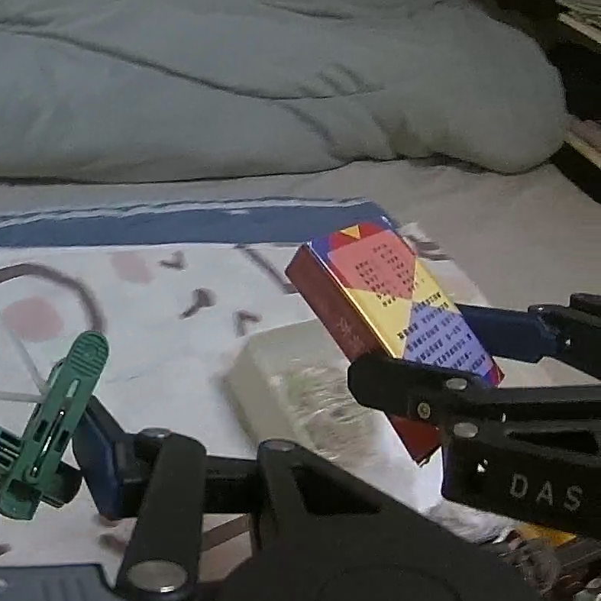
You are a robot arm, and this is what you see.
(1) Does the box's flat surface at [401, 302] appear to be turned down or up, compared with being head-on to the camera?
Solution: Up.
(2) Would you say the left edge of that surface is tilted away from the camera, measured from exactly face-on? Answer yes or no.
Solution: No.
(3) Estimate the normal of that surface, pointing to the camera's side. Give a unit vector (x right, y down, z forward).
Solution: x=0.46, y=-0.59, z=-0.66
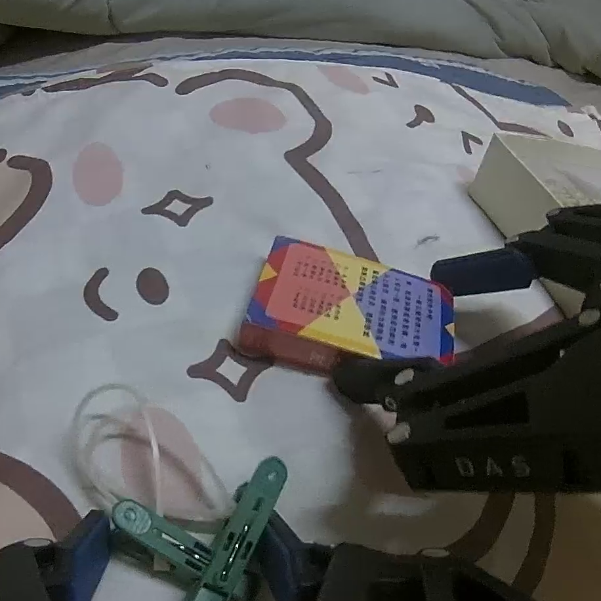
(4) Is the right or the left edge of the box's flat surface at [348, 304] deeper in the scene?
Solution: Right.
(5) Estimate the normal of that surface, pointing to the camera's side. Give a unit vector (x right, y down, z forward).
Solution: x=0.16, y=-0.63, z=-0.76
